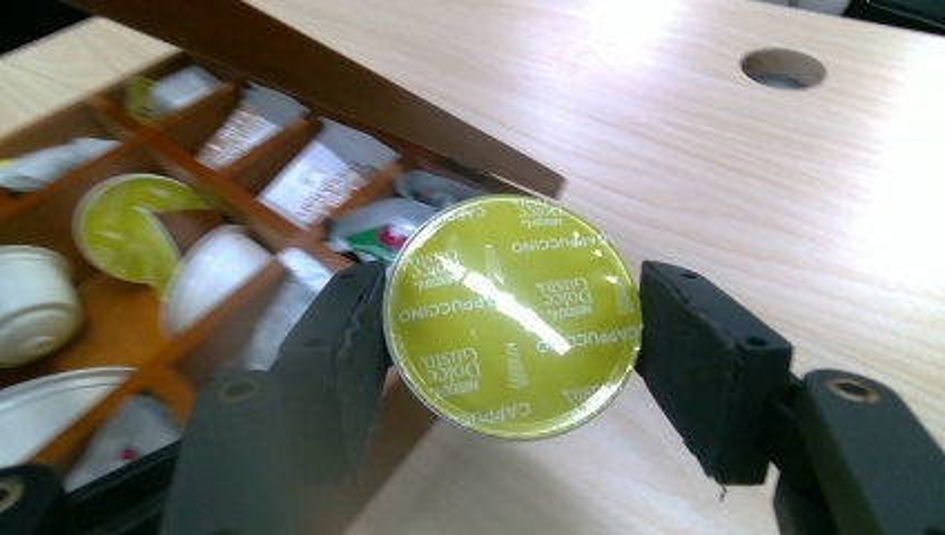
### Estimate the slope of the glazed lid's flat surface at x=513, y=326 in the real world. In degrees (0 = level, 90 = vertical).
20 degrees

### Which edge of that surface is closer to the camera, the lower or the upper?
the lower edge

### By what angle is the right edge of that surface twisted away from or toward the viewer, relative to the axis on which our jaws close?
toward the viewer by 3 degrees

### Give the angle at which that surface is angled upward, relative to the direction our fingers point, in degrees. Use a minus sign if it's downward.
36

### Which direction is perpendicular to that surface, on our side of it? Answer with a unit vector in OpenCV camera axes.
[-0.04, -0.32, -0.95]

